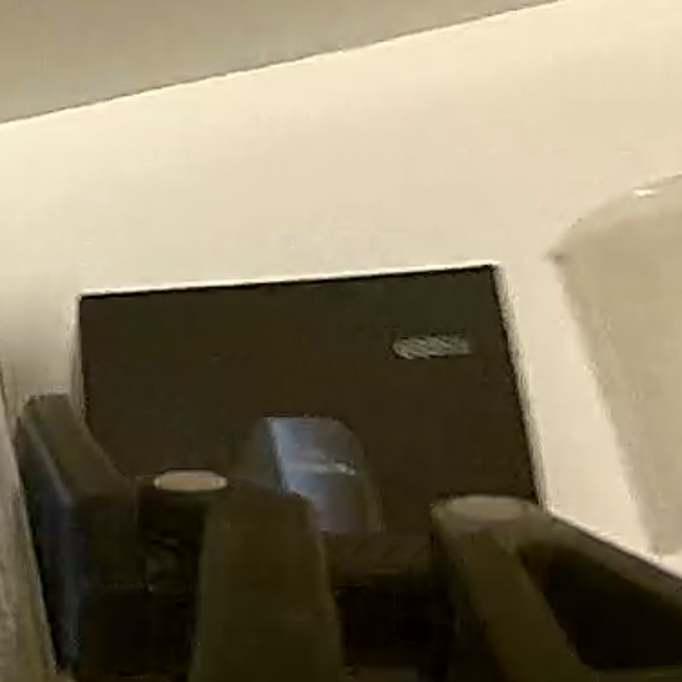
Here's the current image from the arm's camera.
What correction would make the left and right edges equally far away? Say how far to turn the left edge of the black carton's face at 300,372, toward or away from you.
turn it away from me by 12°

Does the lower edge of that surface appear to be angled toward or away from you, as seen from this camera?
toward me

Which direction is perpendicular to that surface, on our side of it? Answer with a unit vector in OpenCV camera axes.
x=0.22, y=-0.40, z=-0.89

